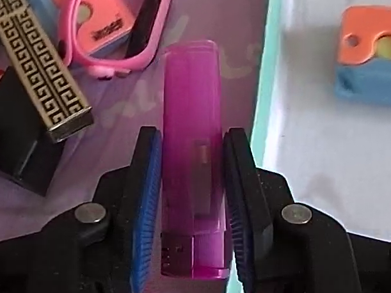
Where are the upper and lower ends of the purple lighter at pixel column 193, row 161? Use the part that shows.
column 190, row 41 and column 195, row 279
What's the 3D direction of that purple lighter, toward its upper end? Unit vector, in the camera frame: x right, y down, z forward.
(-0.02, -0.97, 0.25)
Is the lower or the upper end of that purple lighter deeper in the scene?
Upper.
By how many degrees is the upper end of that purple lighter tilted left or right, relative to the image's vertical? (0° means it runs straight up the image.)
1 degree left.
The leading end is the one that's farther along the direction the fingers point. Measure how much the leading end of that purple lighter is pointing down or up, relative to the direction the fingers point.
45 degrees up.
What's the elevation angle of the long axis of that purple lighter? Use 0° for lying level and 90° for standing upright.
2 degrees.
